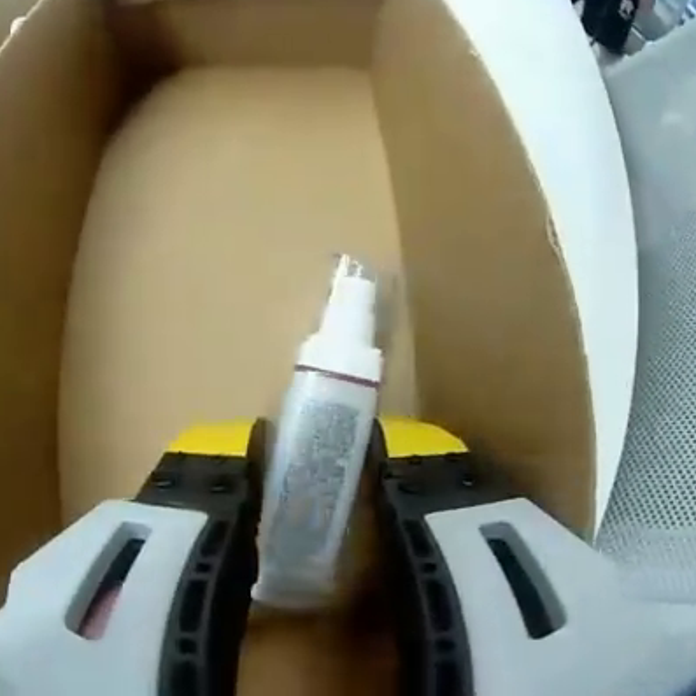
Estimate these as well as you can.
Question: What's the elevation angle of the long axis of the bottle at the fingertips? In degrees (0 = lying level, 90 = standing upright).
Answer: 8 degrees

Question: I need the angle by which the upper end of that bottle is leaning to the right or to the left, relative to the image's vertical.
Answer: right by 12 degrees

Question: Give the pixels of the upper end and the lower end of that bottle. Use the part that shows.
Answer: 356,258 and 282,610

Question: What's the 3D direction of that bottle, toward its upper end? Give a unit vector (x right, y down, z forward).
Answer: [0.16, -0.93, 0.33]

